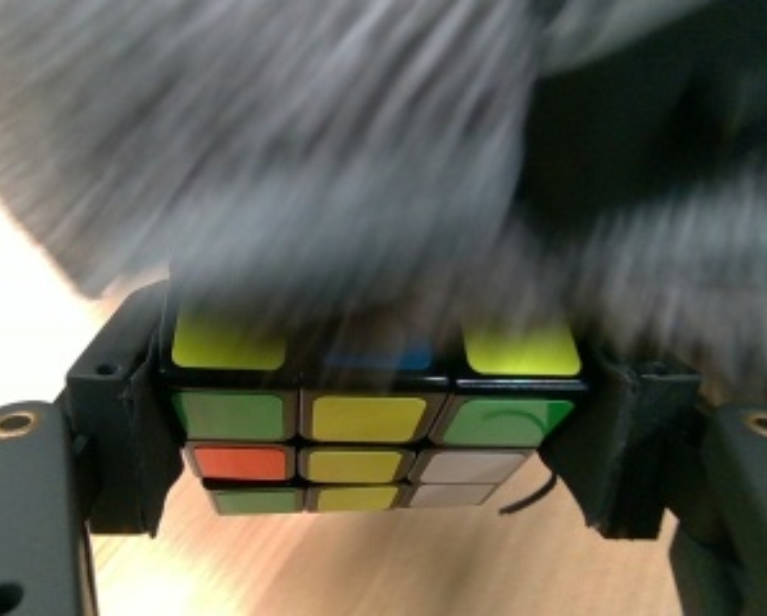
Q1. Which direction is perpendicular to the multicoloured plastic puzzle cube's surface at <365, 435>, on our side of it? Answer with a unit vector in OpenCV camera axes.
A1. x=0.11, y=0.73, z=-0.67

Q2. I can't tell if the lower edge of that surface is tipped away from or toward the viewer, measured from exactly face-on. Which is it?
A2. Away from the viewer.

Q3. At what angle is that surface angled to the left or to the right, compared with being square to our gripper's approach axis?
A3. 0 degrees.

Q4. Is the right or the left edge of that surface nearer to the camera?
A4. The left edge.

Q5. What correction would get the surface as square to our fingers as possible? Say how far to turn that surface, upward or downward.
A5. Turn it 30 degrees upward.

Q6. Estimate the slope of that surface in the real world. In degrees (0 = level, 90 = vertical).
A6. 90 degrees.

